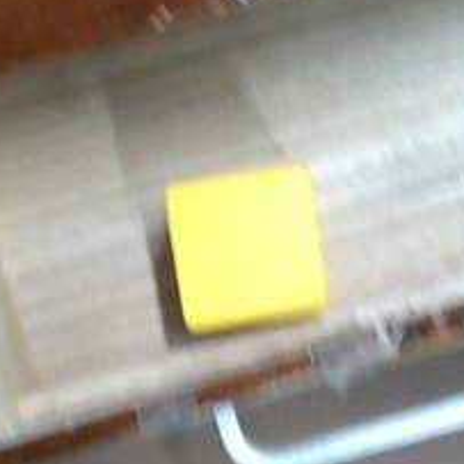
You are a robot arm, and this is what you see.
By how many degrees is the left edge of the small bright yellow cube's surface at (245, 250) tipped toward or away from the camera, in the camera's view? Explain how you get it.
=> Normal (right, down, forward): (-0.05, -0.06, -1.00)
Result: Away from the camera by 2 deg.
